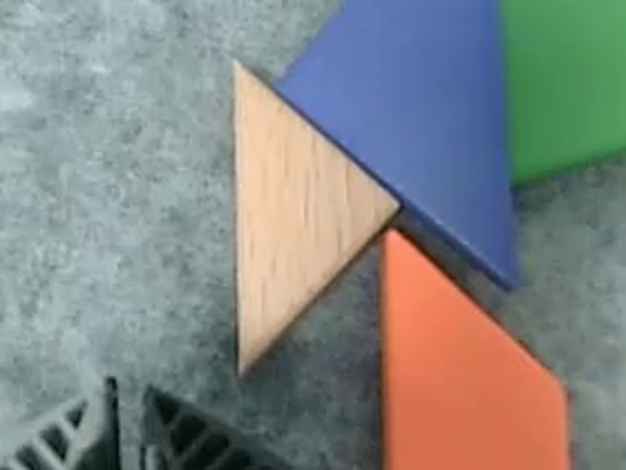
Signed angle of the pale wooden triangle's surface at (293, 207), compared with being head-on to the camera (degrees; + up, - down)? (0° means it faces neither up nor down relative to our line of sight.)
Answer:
12
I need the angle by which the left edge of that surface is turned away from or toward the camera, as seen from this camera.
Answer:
6° toward the camera
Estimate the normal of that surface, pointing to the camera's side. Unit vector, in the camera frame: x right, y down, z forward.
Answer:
x=0.12, y=-0.19, z=-0.97
